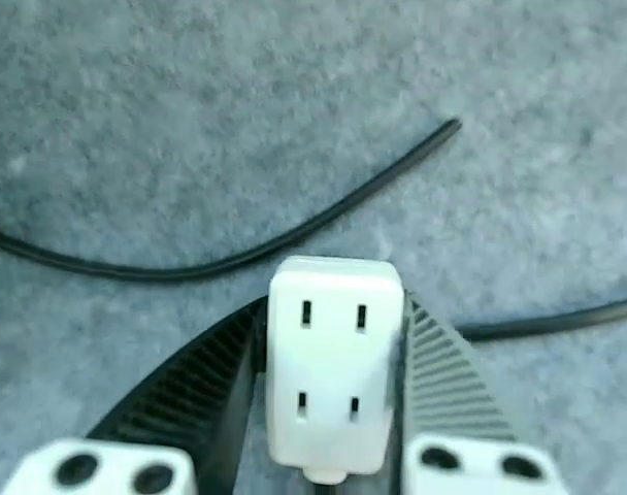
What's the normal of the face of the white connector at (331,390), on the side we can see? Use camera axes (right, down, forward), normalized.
(-0.06, 0.22, -0.97)
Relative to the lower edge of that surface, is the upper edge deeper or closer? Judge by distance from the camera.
Closer
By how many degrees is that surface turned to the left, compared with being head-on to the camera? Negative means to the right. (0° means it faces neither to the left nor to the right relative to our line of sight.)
2
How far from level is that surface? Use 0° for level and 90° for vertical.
5°
